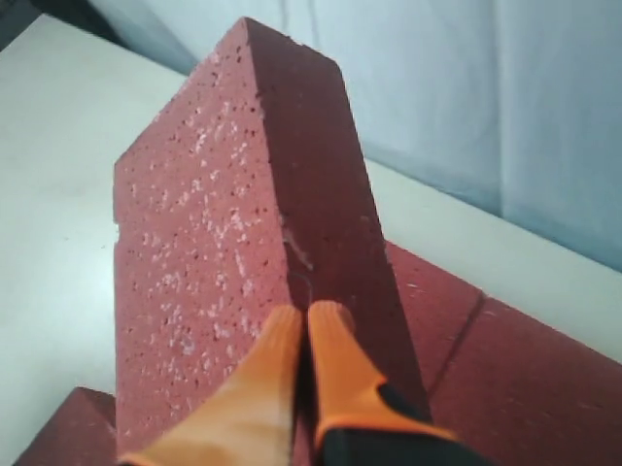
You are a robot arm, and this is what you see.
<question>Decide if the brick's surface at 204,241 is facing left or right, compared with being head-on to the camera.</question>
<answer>Left</answer>
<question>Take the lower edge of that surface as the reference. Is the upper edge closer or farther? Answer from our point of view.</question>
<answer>Farther</answer>
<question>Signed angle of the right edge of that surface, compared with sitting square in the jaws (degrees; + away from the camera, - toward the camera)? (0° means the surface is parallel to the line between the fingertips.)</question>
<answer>-47</answer>
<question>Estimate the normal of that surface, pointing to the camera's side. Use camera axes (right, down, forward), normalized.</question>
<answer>(-0.72, -0.09, -0.69)</answer>
